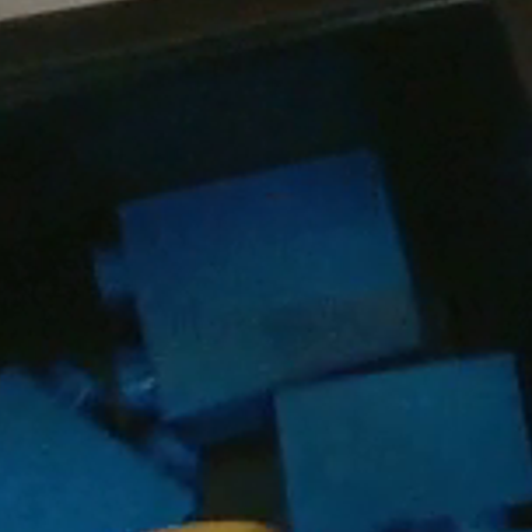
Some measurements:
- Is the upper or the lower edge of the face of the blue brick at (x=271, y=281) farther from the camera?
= Upper
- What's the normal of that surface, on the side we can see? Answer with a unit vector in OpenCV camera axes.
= x=-0.01, y=-0.24, z=-0.97
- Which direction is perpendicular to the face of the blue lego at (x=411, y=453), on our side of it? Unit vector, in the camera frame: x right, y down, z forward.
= x=0.03, y=-0.18, z=-0.98
